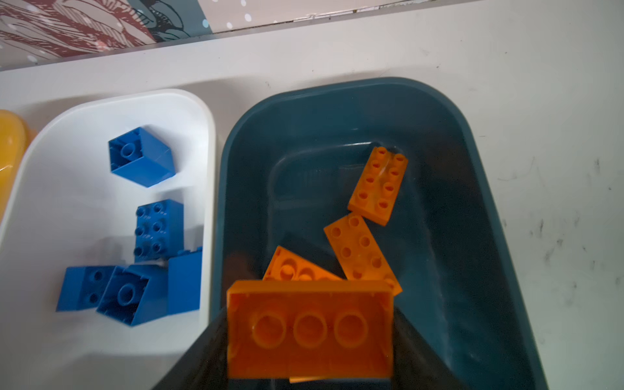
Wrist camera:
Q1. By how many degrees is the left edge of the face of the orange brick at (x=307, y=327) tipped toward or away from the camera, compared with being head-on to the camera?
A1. 1° away

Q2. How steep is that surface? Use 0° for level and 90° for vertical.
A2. 14°

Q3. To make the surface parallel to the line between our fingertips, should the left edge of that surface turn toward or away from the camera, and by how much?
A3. turn it 1° toward the camera

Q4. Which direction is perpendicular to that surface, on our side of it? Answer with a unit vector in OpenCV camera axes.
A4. (0.00, -0.07, -1.00)

